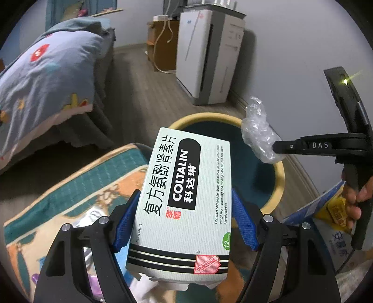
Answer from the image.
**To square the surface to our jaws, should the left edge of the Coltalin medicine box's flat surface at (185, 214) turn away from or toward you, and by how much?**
turn it away from me by 7 degrees

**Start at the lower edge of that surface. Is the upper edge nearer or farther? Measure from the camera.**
farther

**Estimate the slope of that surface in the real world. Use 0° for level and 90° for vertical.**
4 degrees

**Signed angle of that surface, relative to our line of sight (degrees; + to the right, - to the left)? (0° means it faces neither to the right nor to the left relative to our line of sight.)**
8

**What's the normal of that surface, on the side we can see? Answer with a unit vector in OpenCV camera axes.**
[0.14, -0.57, -0.81]

